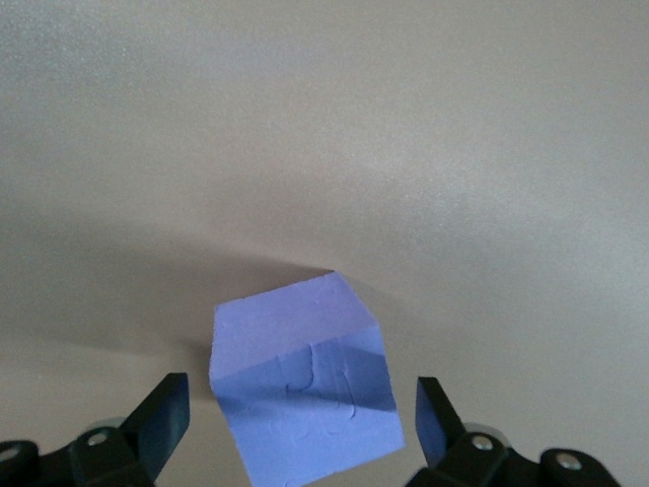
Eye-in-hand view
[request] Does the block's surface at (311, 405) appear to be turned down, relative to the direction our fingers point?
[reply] Yes
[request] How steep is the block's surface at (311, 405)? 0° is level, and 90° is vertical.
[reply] 2°
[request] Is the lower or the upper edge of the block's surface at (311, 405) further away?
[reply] The lower edge
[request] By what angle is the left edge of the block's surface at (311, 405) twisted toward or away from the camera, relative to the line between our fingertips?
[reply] 13° toward the camera
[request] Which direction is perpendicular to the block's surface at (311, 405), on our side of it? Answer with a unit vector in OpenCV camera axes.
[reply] (0.22, 0.24, -0.95)
